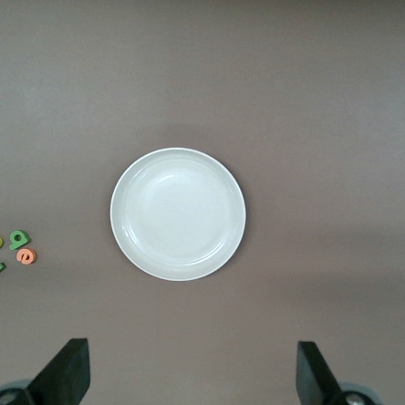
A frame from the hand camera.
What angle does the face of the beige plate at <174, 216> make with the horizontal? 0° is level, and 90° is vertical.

1°.

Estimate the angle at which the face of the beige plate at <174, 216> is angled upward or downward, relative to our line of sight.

Down by 10°.

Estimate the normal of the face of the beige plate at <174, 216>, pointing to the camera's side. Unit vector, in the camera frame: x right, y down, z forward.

(-0.06, 0.13, -0.99)

